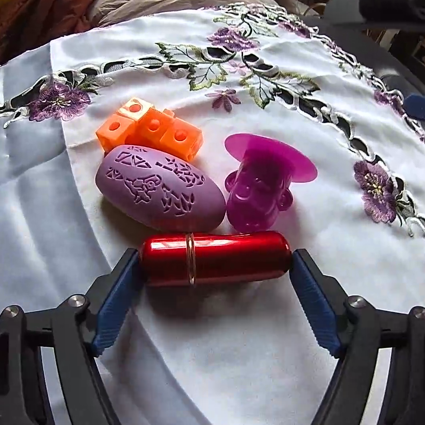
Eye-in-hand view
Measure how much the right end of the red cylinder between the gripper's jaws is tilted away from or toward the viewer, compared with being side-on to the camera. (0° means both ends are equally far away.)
7 deg away
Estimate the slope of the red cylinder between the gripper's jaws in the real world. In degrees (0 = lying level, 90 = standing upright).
4 deg
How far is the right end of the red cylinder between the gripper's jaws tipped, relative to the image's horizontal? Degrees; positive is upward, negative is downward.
4
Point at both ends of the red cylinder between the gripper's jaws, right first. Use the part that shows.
(x=291, y=252) and (x=140, y=263)
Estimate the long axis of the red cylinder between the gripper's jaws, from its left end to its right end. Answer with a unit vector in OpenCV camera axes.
[0.99, -0.05, 0.10]
